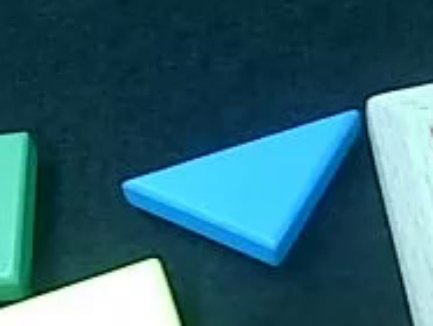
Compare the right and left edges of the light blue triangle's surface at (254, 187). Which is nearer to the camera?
Right.
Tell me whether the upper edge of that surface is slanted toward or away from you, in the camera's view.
Away.
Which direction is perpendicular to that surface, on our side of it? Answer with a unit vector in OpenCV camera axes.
x=-0.16, y=-0.61, z=-0.78
